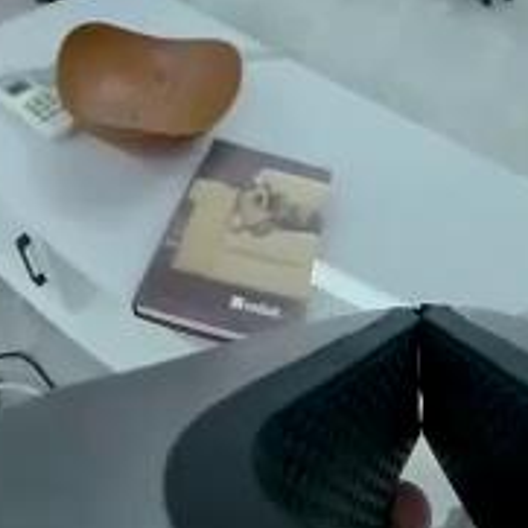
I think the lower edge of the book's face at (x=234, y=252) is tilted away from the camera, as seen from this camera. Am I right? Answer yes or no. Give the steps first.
Normal (right, down, forward): x=0.11, y=-0.48, z=-0.87
Result: No
